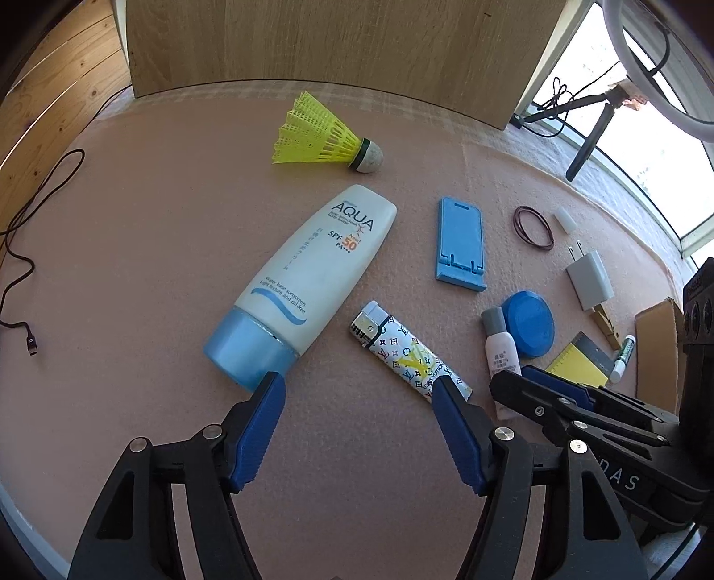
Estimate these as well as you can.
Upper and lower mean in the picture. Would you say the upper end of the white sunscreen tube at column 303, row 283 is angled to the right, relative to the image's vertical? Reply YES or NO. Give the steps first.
Ends: upper column 380, row 192; lower column 231, row 380
Result: YES
